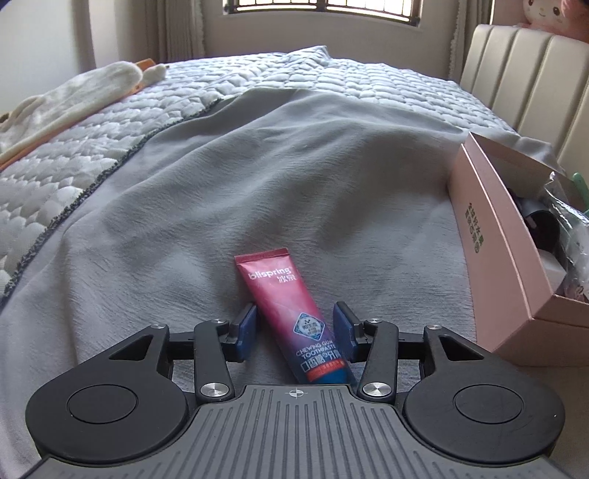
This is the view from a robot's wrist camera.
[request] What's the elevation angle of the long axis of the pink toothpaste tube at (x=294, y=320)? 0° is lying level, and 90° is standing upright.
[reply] 0°.
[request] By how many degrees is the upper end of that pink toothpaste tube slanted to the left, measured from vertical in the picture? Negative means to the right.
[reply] 28
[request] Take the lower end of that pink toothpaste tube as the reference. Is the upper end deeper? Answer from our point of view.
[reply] Yes.
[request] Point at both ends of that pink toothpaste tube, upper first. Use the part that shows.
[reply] (x=255, y=245) and (x=335, y=394)
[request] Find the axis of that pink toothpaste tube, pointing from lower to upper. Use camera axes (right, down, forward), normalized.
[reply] [-0.43, -0.64, 0.64]
